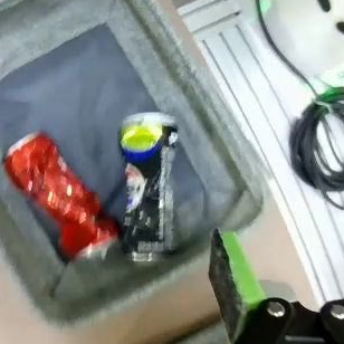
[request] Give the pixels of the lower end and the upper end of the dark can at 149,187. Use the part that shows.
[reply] 149,261 and 147,113
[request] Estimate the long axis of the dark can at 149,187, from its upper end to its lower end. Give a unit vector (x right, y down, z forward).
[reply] [0.03, 0.99, -0.15]
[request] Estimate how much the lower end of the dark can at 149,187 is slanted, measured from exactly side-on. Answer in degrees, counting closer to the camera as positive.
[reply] 7
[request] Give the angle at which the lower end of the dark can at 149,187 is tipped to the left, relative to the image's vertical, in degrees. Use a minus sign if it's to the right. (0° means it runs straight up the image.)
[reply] -1
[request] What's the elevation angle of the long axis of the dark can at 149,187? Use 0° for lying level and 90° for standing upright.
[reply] 6°
